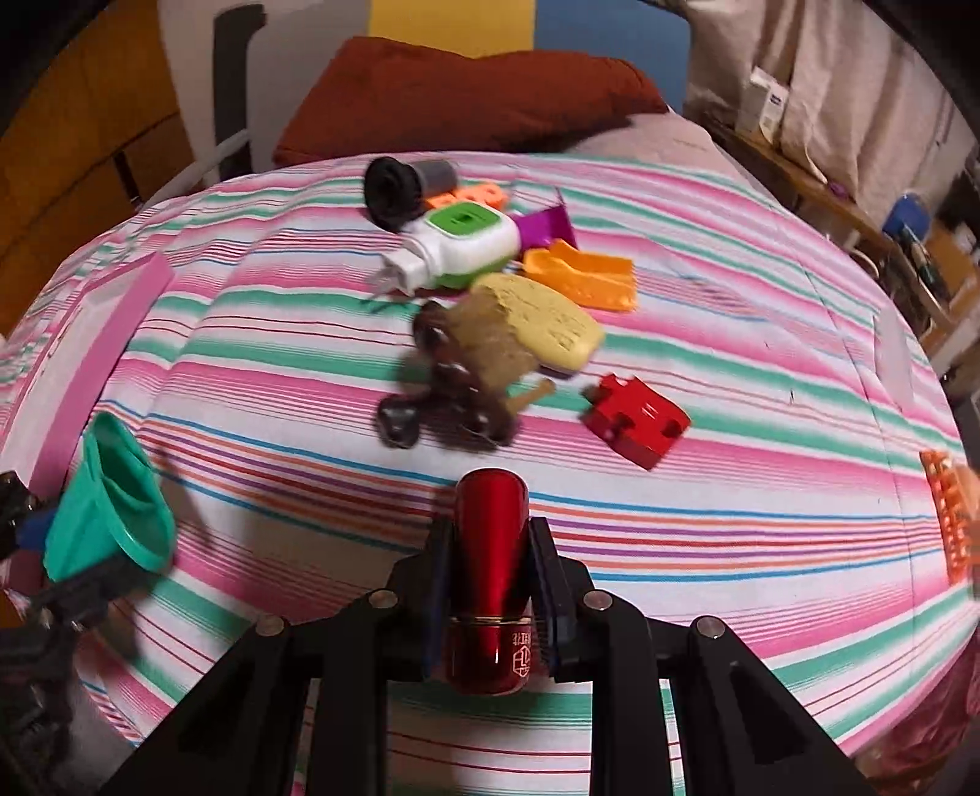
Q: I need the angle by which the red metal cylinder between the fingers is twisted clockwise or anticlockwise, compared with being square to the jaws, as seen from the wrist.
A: 1 degree clockwise
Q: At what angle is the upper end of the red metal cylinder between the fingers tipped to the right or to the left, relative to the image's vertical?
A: 1 degree right
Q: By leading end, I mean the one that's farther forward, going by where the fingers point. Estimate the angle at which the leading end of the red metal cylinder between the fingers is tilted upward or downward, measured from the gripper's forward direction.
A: 47 degrees up
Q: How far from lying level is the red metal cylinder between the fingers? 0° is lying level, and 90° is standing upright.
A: 1 degree
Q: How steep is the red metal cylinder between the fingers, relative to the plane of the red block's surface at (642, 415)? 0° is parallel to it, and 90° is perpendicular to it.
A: 2 degrees
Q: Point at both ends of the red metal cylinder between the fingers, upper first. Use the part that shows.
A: (491, 468) and (487, 694)
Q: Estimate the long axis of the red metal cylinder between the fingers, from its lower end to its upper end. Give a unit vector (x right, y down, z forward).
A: (0.01, -0.84, 0.54)
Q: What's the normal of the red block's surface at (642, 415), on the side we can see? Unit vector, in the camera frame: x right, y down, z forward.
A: (0.04, -0.57, -0.82)
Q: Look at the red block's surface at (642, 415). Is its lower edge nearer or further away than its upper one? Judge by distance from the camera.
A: Nearer
